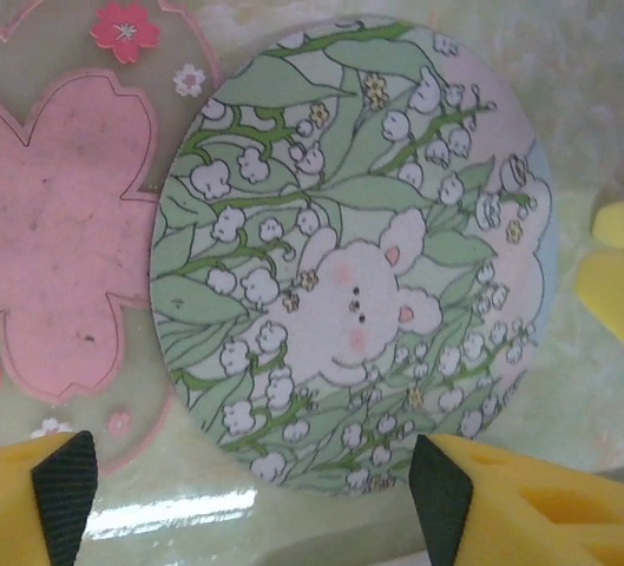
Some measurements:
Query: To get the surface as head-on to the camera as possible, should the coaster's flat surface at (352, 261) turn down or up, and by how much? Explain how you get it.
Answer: Normal (right, down, forward): x=0.44, y=0.14, z=-0.89
Result: turn it up by 7°
